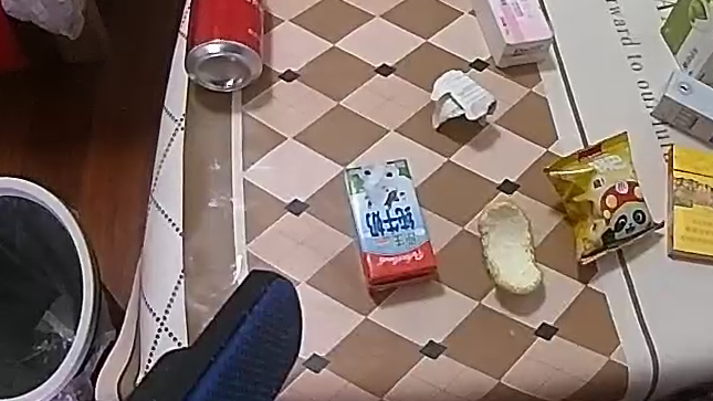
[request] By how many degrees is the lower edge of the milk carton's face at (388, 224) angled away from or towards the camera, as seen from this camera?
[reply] Towards the camera by 22 deg
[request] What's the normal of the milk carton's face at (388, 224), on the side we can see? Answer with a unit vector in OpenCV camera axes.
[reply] x=-0.01, y=-0.41, z=-0.91
